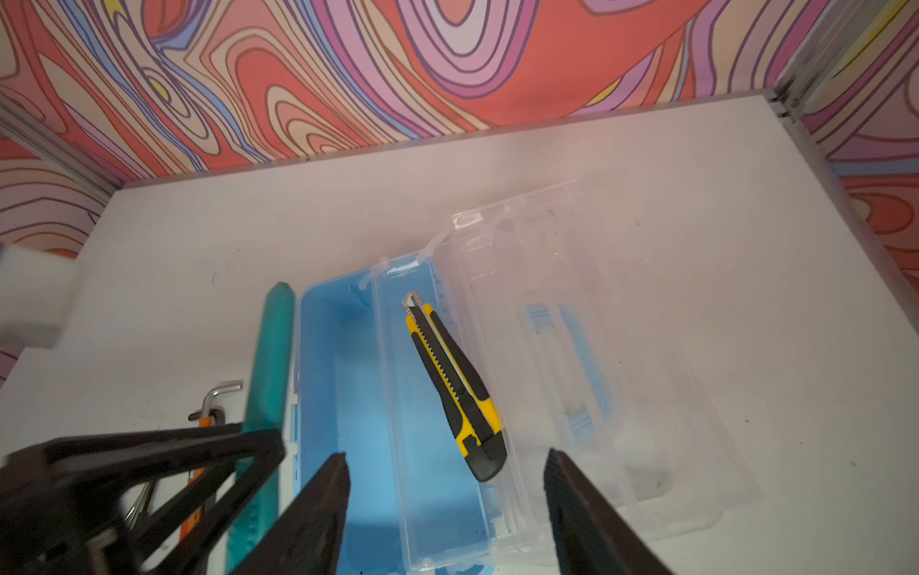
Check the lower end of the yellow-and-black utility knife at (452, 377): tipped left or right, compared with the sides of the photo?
Right

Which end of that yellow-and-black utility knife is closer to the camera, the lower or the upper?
The lower end

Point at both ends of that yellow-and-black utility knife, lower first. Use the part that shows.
(499, 473) and (410, 293)

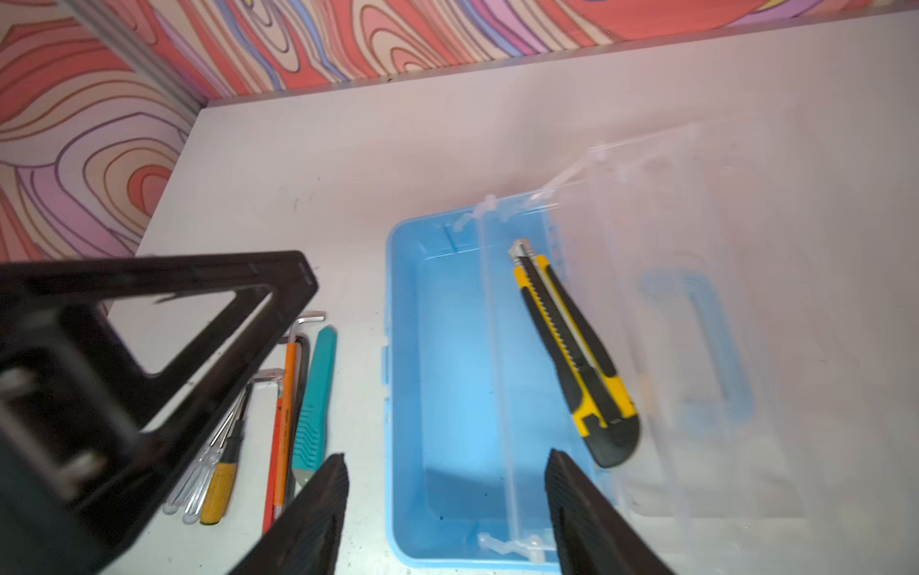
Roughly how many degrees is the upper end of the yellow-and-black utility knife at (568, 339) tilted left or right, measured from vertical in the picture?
Left by 27 degrees

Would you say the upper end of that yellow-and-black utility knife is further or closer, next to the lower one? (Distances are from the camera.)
Further

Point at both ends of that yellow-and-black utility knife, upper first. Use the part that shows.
(516, 241) and (630, 460)

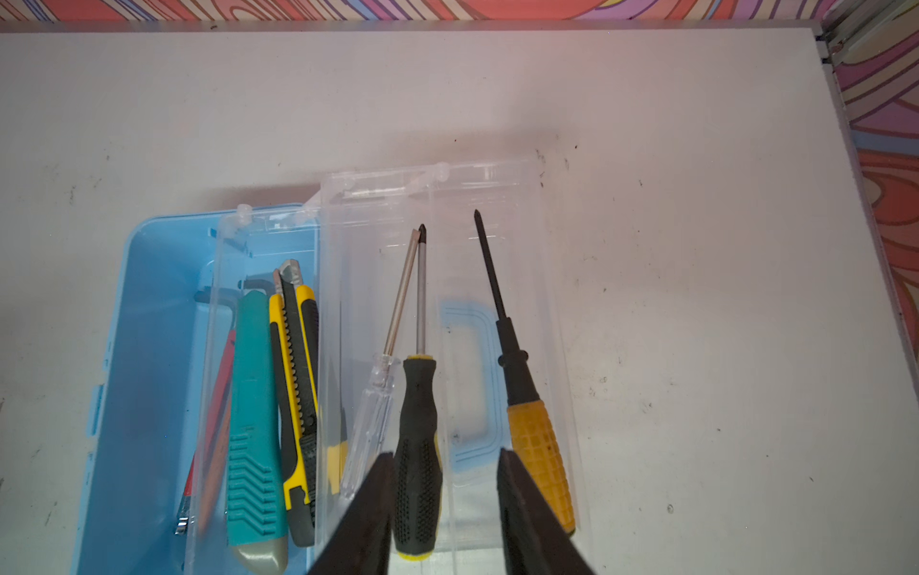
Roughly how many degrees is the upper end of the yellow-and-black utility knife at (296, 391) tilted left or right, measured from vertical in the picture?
Left by 2 degrees

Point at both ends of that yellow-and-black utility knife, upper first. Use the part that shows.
(290, 259) and (303, 548)

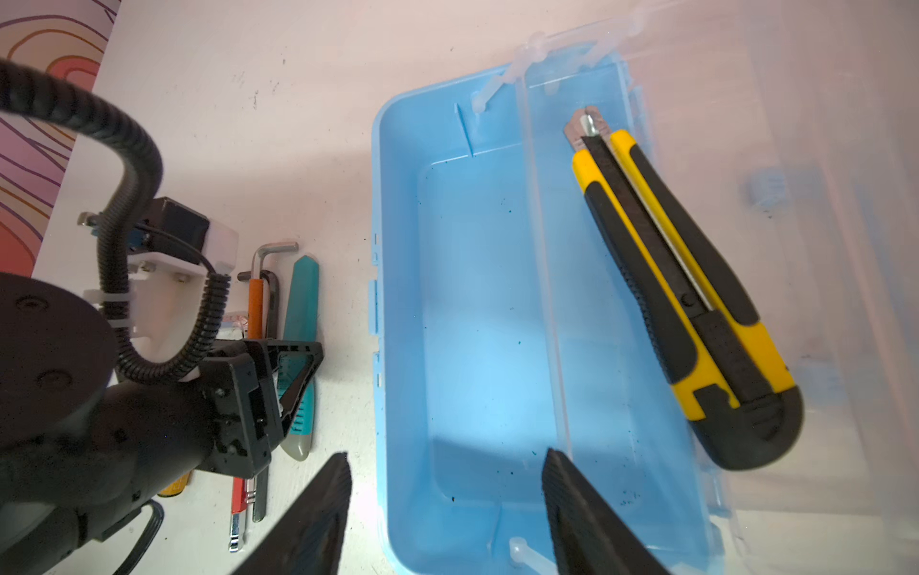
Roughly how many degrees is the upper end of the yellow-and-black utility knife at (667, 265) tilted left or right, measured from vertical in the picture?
Left by 30 degrees

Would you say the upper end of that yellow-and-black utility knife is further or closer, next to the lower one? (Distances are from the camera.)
Further

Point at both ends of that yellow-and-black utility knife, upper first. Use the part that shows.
(578, 110) and (782, 465)

